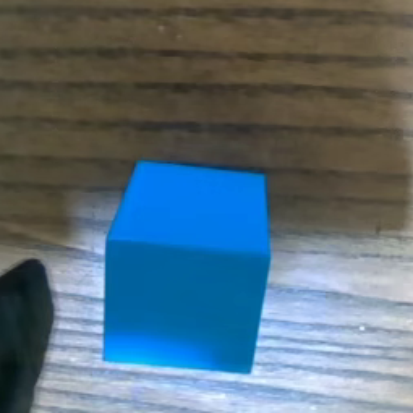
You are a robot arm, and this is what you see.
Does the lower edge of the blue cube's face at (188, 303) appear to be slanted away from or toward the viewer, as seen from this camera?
Away.

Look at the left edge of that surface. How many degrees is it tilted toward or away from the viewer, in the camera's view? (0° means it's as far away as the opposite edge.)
Away by 5°.

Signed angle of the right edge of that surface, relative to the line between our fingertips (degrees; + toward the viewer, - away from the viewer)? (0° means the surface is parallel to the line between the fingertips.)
-2

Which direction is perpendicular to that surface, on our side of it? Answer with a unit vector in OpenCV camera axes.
x=-0.05, y=0.45, z=-0.89

